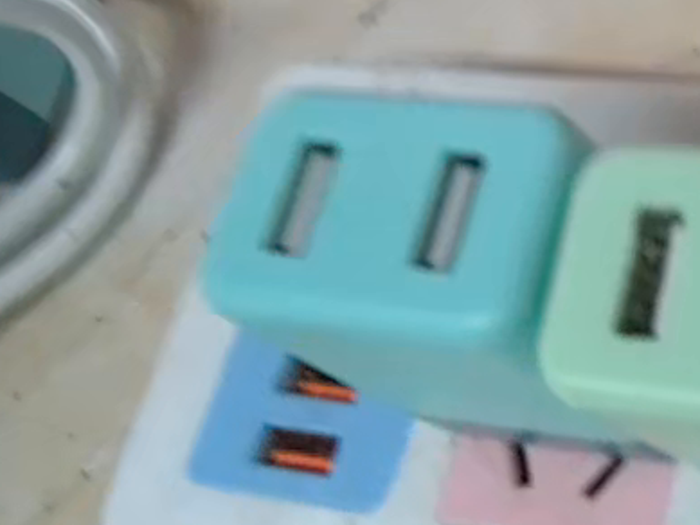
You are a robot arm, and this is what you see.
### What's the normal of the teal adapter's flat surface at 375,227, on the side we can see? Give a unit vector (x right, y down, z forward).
(-0.61, -0.39, -0.69)

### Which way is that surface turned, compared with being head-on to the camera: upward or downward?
upward

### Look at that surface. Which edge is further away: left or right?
the left edge

